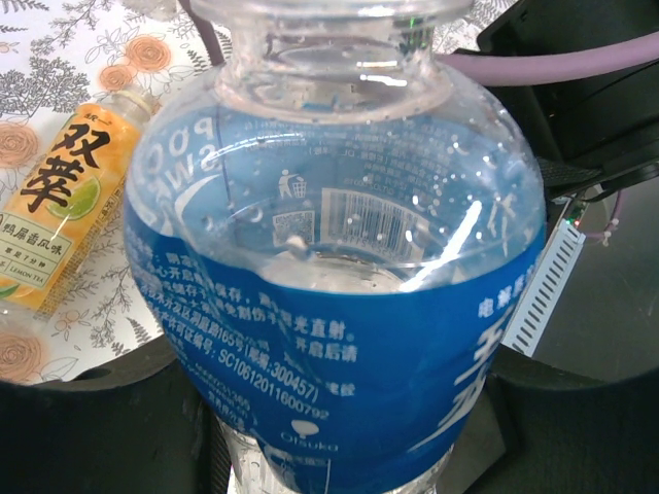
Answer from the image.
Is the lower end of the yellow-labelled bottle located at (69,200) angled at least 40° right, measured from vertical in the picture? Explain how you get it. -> Ends: lower (10,332); upper (124,78)
Result: no
